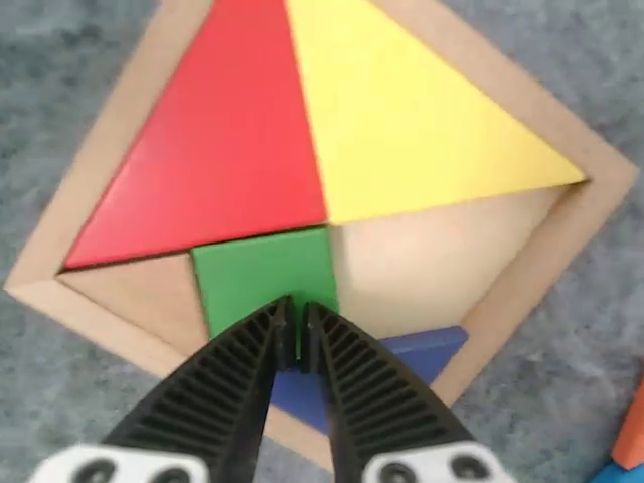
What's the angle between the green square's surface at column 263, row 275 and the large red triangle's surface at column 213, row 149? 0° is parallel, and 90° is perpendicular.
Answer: 2°
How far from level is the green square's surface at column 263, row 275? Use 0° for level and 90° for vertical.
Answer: 1°
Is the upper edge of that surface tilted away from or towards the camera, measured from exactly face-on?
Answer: towards
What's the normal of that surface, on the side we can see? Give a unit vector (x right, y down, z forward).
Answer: [0.07, 0.24, -0.97]
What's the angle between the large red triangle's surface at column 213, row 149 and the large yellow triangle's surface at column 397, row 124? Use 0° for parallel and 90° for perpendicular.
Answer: 1°
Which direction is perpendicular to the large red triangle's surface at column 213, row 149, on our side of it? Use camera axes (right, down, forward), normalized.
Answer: [0.05, 0.21, -0.98]
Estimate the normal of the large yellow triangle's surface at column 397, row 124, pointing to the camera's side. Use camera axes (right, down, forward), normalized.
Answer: [0.07, 0.22, -0.97]
